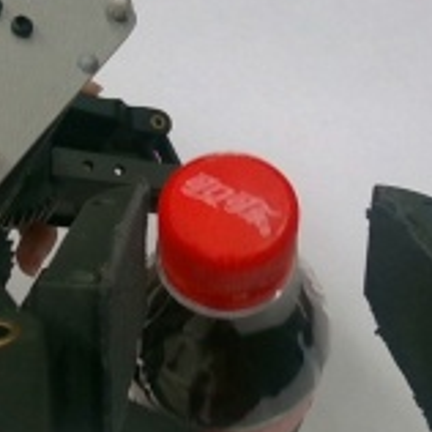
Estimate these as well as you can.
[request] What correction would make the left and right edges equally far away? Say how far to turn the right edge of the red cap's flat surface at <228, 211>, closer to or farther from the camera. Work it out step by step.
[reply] Normal (right, down, forward): (0.05, -0.55, -0.84)
Result: turn it closer to the camera by 4°
